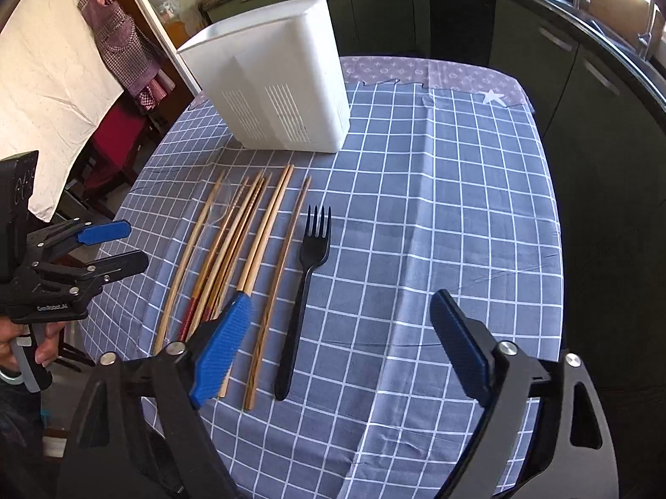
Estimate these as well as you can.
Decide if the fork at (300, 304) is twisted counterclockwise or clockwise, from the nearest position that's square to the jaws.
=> Clockwise.
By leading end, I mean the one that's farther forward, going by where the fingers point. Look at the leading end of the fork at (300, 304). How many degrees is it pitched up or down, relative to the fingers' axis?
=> 52° up.
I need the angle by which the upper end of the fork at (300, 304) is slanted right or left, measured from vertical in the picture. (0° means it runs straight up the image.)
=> 13° right.
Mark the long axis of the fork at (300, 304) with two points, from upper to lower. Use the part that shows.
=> (323, 206) and (279, 401)
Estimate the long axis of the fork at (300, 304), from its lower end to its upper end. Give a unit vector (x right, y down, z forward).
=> [0.20, -0.93, 0.31]
